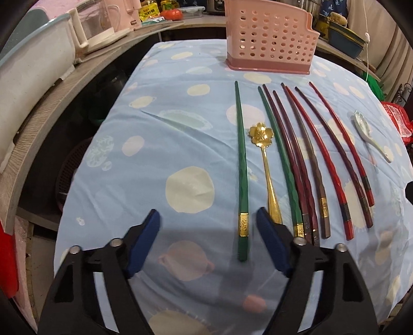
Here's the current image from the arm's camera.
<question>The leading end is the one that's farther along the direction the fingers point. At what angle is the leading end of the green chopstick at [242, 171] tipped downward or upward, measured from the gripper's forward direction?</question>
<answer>up by 46°</answer>
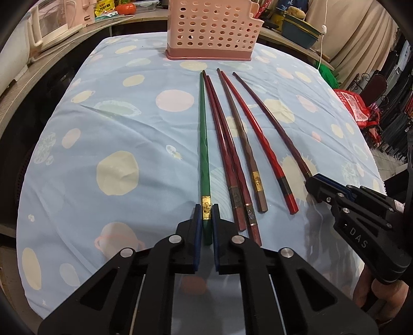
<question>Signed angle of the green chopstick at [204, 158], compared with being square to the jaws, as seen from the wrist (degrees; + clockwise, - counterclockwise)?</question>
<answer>-3</answer>
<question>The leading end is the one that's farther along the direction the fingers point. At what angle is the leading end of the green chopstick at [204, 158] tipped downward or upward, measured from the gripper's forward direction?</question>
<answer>up by 47°</answer>
